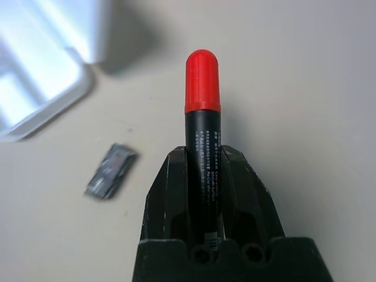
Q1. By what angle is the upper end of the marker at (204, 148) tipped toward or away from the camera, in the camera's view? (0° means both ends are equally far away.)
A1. 7° away.

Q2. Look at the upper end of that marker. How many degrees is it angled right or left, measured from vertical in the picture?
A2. 2° left.

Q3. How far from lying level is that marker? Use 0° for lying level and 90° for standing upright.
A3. 3°.

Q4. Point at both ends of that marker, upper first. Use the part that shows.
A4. (200, 50) and (207, 250)

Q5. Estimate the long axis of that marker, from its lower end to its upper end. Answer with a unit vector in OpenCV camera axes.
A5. x=-0.02, y=-0.99, z=0.13

